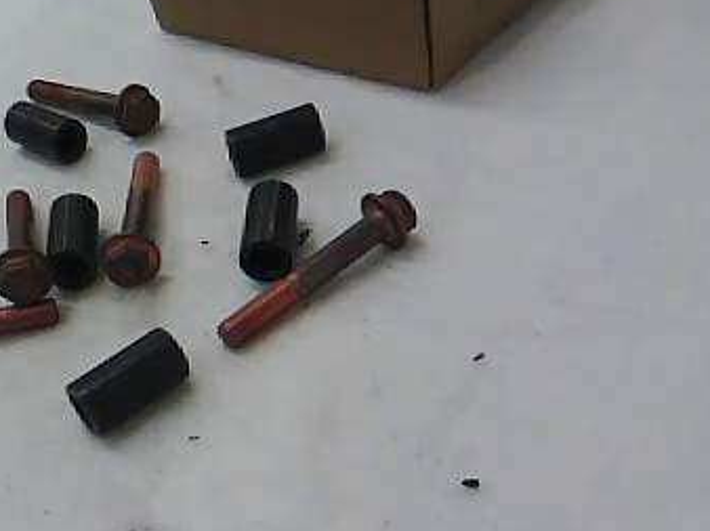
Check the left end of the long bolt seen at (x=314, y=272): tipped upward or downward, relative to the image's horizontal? Down
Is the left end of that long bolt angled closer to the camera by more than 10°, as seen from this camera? Yep
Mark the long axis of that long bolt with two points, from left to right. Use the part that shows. (x=223, y=342) and (x=409, y=201)
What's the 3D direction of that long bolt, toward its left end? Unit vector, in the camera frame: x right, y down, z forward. x=-0.72, y=0.55, z=-0.41
